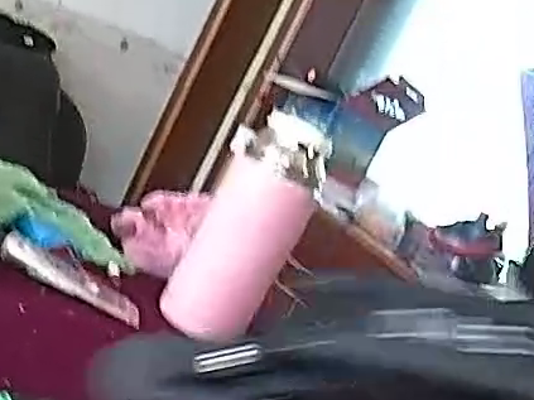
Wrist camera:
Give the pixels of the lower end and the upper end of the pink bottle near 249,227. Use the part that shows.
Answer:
193,337 and 302,118
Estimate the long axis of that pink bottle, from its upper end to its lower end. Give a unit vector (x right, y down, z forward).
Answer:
x=-0.46, y=0.89, z=0.05
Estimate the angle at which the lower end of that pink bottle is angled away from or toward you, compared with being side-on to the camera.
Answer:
5° away from me
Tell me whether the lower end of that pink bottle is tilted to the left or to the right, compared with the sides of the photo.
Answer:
To the left
